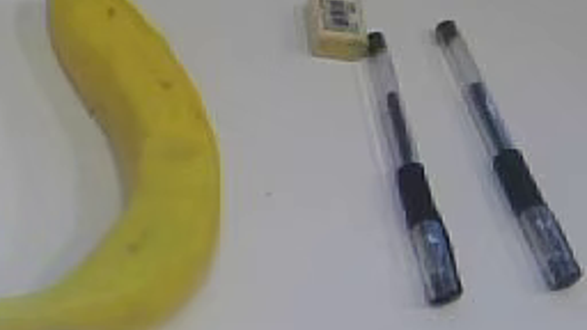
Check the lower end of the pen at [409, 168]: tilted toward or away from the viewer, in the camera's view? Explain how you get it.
Ends: lower [447, 304]; upper [371, 34]
Axis, upper to lower (right, down, forward): (0.14, 0.70, -0.70)
Result: toward

